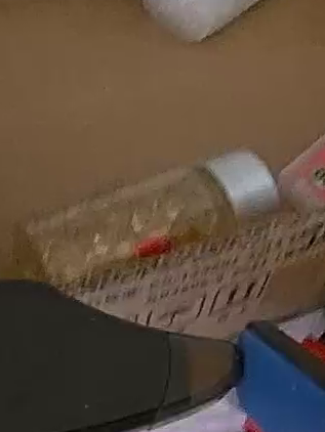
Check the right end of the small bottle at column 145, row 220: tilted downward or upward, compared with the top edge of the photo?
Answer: up
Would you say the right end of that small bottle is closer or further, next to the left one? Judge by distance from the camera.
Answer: further
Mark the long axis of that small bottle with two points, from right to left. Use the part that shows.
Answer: column 273, row 176 and column 16, row 263
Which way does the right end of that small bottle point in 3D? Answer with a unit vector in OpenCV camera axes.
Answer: [0.89, -0.30, 0.34]
